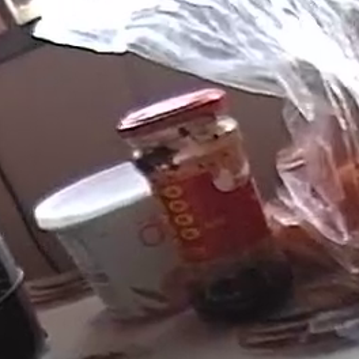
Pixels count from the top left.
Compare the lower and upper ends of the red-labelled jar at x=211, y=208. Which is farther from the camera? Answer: The lower end
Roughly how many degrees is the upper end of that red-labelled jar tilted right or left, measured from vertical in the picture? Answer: Left by 18°
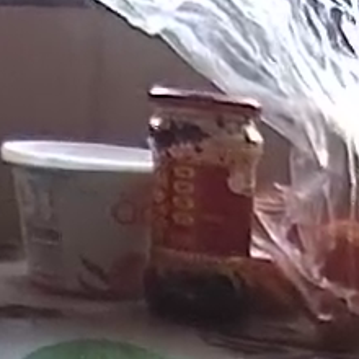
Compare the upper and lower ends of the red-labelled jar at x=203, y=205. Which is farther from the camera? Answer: The lower end
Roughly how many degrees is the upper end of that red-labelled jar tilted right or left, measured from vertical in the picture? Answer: Right by 2°
